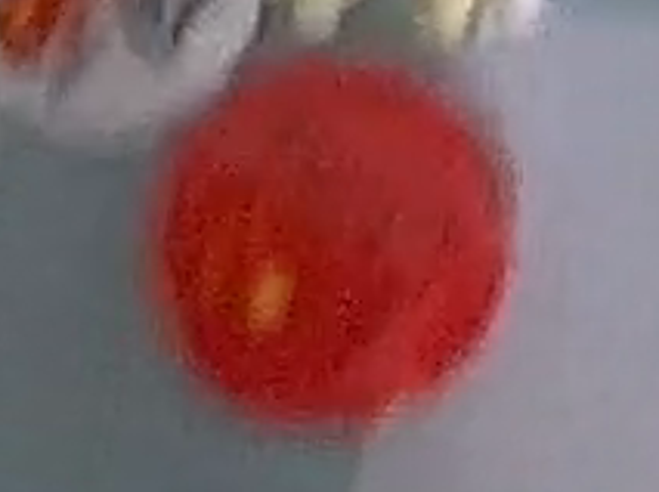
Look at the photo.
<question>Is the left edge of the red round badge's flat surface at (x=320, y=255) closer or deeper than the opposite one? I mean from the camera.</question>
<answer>deeper</answer>
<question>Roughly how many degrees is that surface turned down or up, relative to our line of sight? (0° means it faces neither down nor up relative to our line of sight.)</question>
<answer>5 degrees up</answer>
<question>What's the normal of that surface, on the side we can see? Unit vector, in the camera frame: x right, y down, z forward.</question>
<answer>[-0.38, -0.08, -0.92]</answer>
